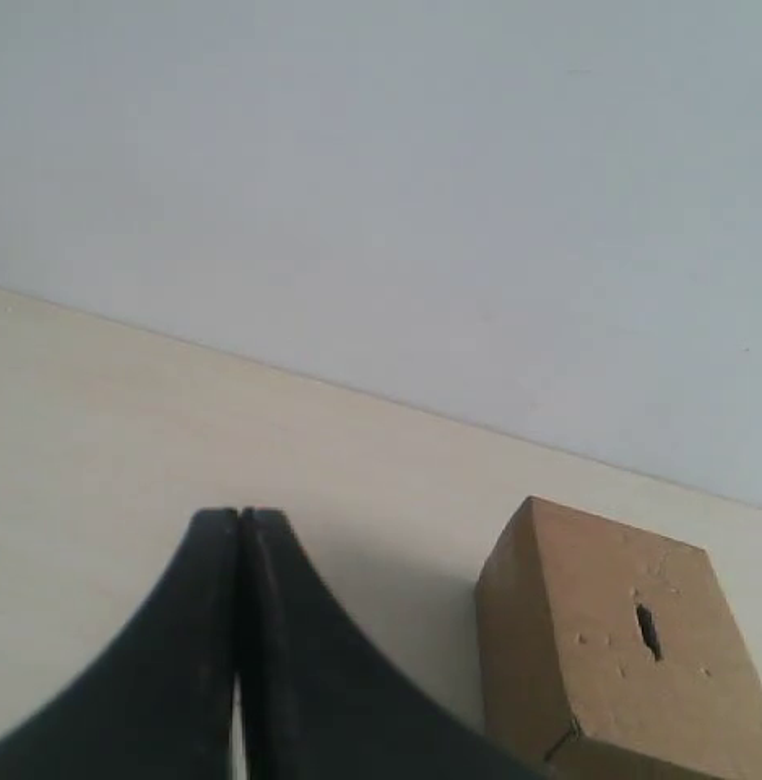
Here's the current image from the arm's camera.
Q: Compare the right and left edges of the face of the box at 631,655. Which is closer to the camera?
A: the left edge
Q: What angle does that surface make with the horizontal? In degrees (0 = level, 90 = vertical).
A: 0°
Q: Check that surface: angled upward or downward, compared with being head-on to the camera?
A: up
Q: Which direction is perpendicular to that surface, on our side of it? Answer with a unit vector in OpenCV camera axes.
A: (0.31, -0.80, -0.52)
